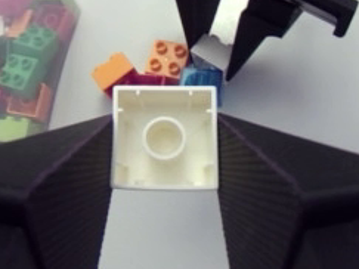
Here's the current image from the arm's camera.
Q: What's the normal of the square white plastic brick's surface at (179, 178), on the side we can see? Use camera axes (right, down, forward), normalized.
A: [0.04, -0.10, -0.99]
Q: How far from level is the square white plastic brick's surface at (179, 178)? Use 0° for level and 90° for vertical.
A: 13°
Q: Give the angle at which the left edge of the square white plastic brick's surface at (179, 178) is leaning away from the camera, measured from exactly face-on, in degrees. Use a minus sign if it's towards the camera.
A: -3
